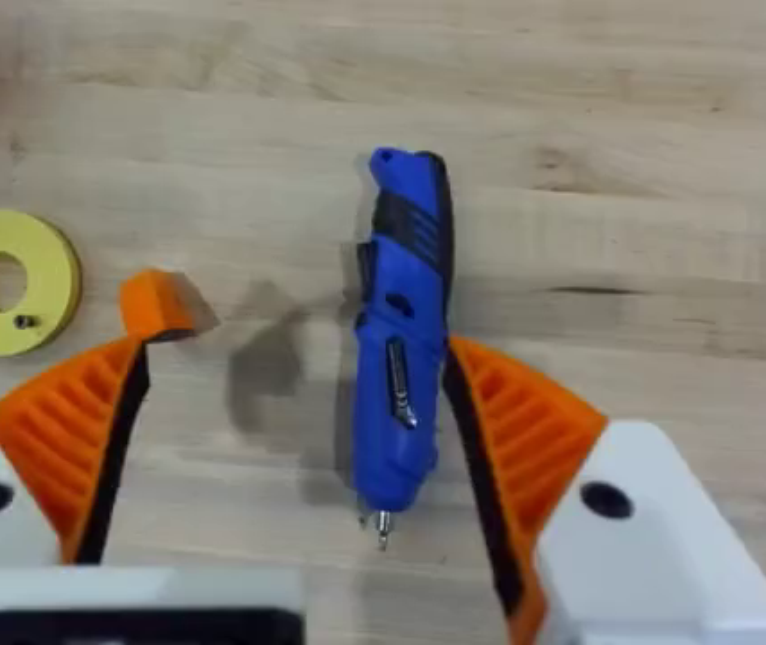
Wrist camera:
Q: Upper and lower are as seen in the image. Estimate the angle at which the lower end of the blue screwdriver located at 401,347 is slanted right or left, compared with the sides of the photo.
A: Left by 6°
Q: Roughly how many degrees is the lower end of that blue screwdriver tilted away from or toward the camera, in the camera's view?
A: Toward the camera by 1°
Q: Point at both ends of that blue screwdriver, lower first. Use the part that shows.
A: 379,547 and 421,150
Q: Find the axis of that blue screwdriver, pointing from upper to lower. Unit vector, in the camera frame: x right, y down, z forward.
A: (-0.11, 0.99, -0.05)
